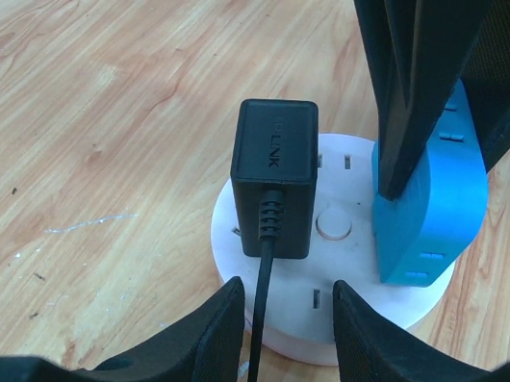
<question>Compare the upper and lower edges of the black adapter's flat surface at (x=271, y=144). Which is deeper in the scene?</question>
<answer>the upper edge</answer>
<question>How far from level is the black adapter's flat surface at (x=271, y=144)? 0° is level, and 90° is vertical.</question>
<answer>3°</answer>
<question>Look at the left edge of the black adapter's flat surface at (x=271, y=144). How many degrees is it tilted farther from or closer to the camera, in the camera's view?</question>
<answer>farther from the camera by 4°</answer>
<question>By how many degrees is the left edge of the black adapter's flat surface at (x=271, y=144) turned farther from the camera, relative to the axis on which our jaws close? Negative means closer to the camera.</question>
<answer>1</answer>
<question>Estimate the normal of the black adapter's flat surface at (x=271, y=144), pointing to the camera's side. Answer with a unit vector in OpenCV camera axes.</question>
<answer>(-0.09, -0.56, -0.83)</answer>
